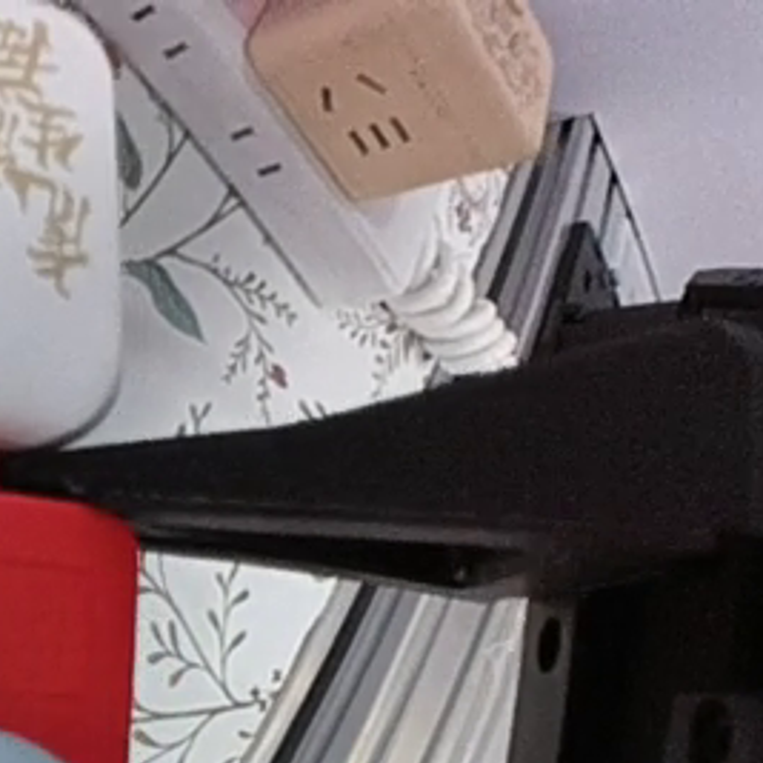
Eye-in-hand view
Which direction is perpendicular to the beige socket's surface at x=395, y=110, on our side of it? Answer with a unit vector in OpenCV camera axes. (-0.27, 0.69, -0.67)
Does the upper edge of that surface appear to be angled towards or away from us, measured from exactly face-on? Towards.
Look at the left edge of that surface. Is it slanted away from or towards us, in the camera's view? Away.
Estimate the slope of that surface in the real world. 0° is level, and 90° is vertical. 90 deg.
